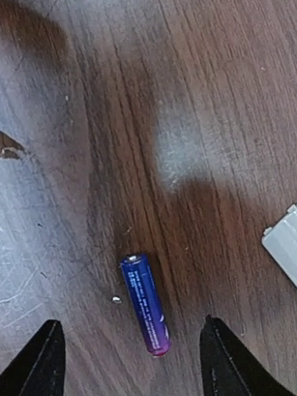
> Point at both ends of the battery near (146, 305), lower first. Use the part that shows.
(162, 354) and (130, 255)
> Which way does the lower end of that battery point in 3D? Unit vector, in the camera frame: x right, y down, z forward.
x=0.27, y=0.94, z=0.18
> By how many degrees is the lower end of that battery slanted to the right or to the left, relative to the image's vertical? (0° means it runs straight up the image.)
to the right by 18 deg
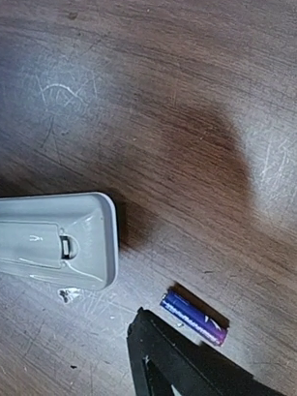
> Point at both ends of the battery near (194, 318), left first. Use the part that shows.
(164, 296) and (224, 341)
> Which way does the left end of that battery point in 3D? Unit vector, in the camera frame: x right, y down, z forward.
x=-0.83, y=-0.52, z=0.19
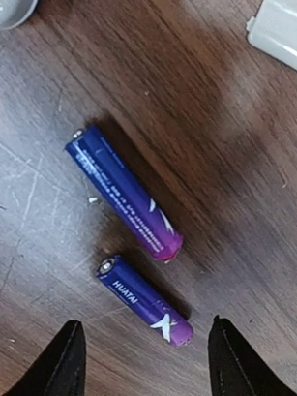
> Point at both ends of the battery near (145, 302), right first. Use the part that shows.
(190, 340) and (103, 262)
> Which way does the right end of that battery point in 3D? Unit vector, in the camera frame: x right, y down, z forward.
x=0.62, y=0.71, z=0.34
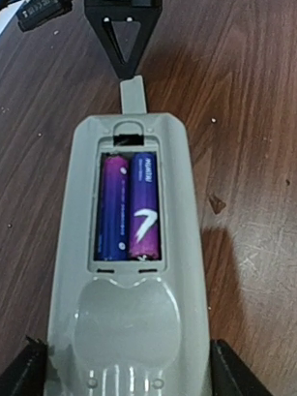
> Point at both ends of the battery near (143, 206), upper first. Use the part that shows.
(142, 152) and (145, 260)
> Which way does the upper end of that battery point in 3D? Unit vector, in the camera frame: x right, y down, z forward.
x=-0.03, y=-0.81, z=0.58
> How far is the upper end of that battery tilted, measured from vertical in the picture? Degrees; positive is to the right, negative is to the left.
-1
